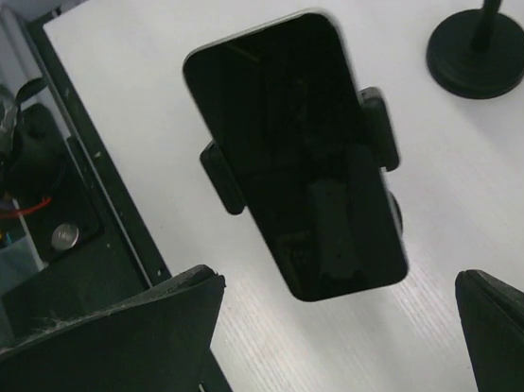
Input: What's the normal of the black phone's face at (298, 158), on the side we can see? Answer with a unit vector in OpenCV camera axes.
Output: (-0.18, 0.46, -0.87)
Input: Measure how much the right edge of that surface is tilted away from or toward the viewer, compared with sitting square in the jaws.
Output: 0 degrees
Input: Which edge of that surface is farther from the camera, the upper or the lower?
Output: Lower
